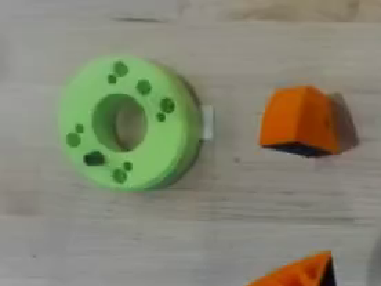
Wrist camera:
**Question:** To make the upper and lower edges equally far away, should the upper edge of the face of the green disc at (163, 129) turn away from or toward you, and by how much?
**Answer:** Turn it 7 deg toward me

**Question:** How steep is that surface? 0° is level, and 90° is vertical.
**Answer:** 0 deg

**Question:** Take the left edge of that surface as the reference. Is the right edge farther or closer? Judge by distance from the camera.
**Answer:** Closer

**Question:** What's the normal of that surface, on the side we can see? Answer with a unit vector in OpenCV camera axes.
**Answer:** x=-0.50, y=-0.08, z=-0.87

